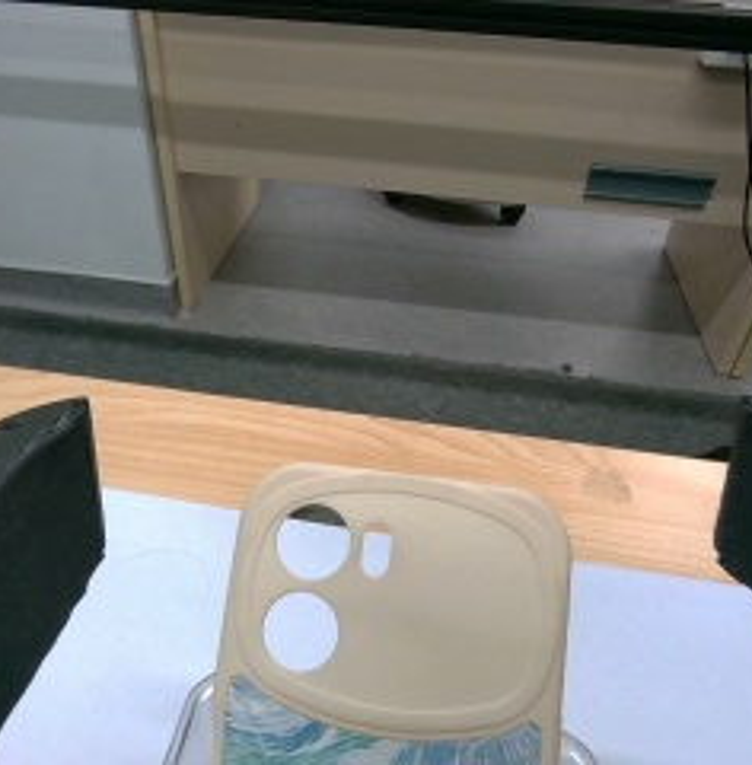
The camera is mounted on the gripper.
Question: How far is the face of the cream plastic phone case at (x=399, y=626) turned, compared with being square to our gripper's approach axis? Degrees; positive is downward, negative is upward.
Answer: -31

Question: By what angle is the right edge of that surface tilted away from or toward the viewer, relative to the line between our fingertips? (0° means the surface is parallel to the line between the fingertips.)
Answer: Toward by 6°.

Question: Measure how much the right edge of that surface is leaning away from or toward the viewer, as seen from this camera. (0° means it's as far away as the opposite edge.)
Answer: Toward by 1°.

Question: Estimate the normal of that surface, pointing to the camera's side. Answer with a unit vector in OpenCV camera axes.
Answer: (-0.06, -0.23, -0.97)

